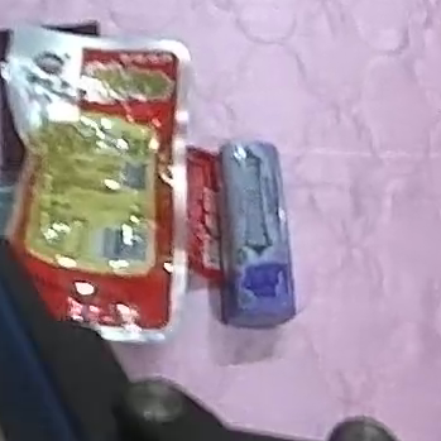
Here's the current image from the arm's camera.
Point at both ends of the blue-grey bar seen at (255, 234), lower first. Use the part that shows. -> (256, 329) and (250, 139)
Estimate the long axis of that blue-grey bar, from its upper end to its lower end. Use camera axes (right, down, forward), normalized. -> [0.04, 0.90, -0.44]
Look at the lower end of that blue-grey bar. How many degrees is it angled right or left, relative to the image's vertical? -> 2° right.
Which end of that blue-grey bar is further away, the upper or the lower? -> Upper.
